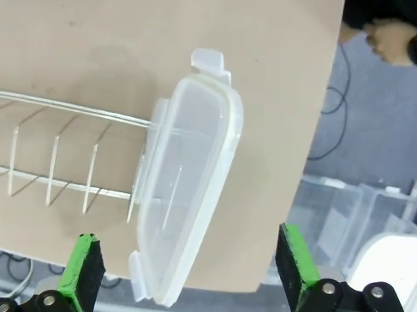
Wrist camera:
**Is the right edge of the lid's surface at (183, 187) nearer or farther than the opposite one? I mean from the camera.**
Nearer

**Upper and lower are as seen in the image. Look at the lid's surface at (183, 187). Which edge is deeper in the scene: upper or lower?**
The upper edge

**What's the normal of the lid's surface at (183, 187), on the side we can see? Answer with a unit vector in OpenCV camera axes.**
[-0.91, -0.22, -0.36]

